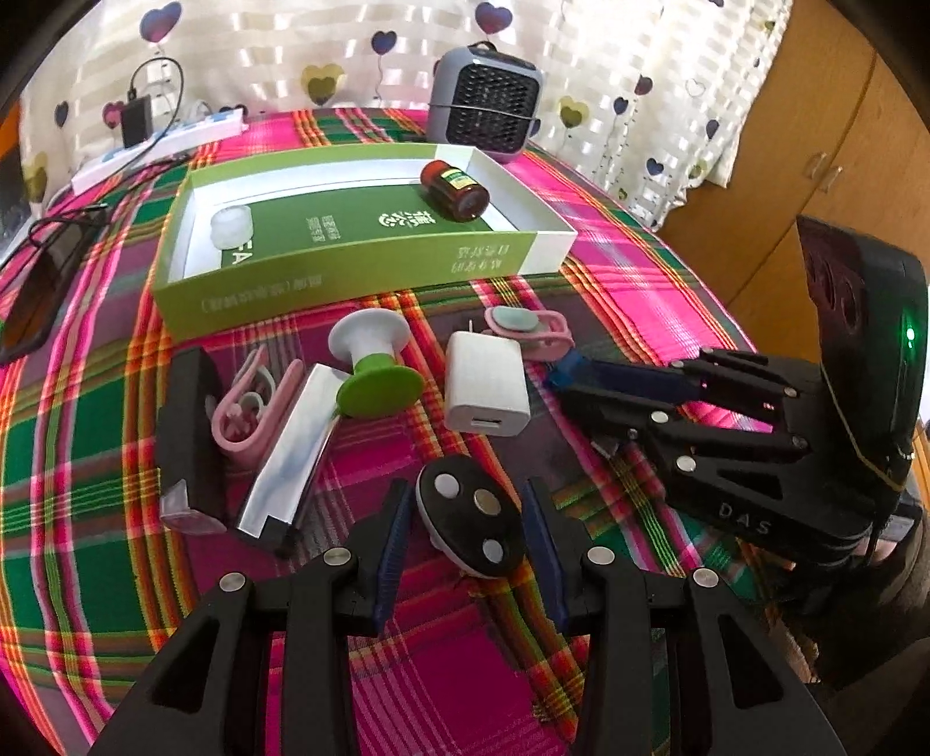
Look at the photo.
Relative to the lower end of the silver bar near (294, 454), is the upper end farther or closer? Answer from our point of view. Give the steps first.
Ends: upper (335, 367); lower (260, 544)
Axis, lower to upper (right, down, forward): x=0.17, y=-0.76, z=0.63
Result: farther
